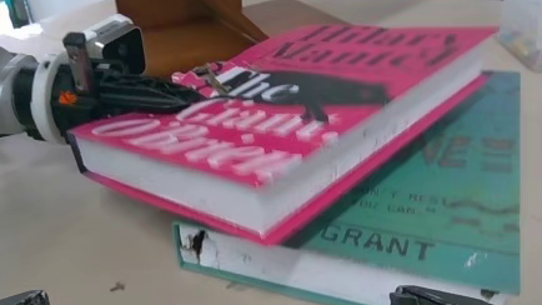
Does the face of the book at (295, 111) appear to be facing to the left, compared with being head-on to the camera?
Yes.
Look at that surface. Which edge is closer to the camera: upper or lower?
The lower edge.
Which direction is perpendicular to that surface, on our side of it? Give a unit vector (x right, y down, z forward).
[-0.10, -0.90, -0.43]
